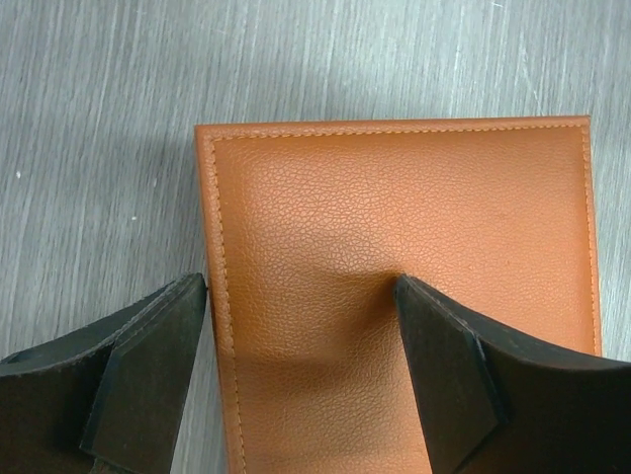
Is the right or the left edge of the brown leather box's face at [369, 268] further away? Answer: the right edge
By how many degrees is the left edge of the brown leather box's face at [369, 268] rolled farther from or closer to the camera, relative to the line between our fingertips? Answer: 13° closer to the camera
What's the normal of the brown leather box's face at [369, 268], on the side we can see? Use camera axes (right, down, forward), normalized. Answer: [0.25, 0.03, -0.97]
